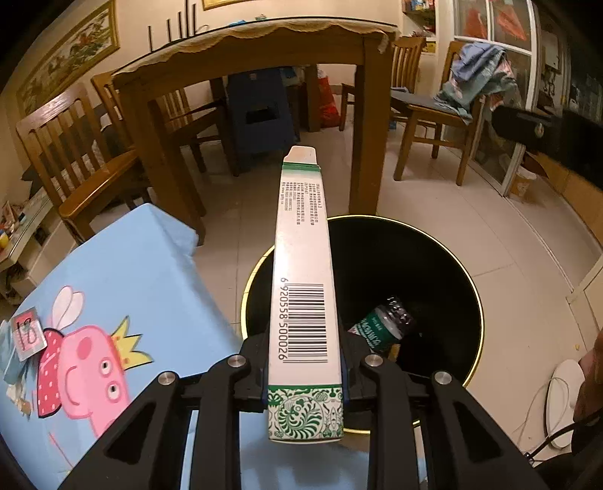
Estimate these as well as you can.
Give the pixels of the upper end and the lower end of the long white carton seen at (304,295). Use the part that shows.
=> (300,146) and (308,443)
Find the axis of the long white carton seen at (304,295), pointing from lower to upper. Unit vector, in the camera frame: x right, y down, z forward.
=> x=-0.02, y=-0.80, z=0.60
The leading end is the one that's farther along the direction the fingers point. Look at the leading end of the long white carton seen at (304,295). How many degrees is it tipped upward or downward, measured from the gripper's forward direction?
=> up by 41°
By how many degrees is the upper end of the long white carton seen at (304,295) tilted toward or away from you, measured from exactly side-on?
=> away by 39°
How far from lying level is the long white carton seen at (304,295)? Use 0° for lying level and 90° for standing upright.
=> 8°
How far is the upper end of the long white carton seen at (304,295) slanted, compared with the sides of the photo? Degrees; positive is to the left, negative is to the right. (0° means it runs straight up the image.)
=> 2
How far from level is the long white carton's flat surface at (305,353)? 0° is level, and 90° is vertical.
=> 9°
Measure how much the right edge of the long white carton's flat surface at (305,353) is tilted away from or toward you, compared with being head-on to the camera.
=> away by 3°
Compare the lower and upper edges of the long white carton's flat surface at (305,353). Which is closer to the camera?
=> lower
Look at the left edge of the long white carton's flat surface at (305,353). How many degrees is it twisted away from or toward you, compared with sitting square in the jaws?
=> toward by 1°
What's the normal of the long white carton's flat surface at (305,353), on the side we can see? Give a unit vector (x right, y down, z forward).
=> x=0.04, y=-0.62, z=-0.78
